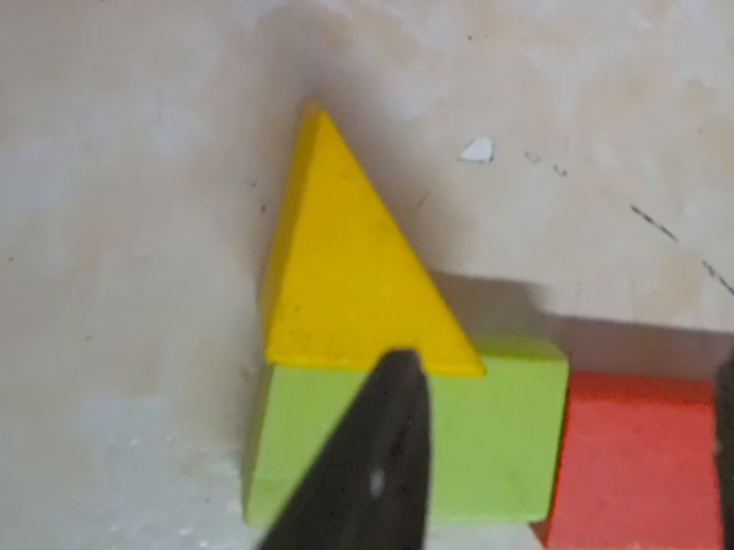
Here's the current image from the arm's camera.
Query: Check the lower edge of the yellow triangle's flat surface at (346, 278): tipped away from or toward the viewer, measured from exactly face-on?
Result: Away from the viewer.
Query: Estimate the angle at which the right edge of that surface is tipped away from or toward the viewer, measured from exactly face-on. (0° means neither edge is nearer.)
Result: 7 degrees away from the viewer.
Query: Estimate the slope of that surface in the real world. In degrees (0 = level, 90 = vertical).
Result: 2 degrees.
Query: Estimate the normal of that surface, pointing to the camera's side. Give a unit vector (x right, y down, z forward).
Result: x=0.14, y=0.22, z=-0.96
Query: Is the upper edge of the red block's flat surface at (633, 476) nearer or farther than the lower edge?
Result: Nearer.
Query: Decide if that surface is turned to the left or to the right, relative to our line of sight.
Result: To the right.
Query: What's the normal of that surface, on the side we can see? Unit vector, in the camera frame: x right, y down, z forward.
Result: x=0.18, y=0.21, z=-0.96
